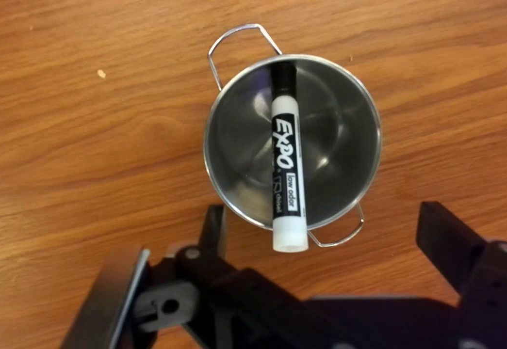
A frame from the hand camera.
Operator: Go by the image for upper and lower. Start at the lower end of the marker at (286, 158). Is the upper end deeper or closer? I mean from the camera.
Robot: Deeper.
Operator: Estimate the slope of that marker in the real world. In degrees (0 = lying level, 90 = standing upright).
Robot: 38 deg.
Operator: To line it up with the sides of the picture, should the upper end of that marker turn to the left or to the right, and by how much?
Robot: Turn it 3 deg to the right.
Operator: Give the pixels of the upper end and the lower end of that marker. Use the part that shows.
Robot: (282, 61) and (291, 252)
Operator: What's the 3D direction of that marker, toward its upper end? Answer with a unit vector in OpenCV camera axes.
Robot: x=-0.01, y=-0.94, z=0.35
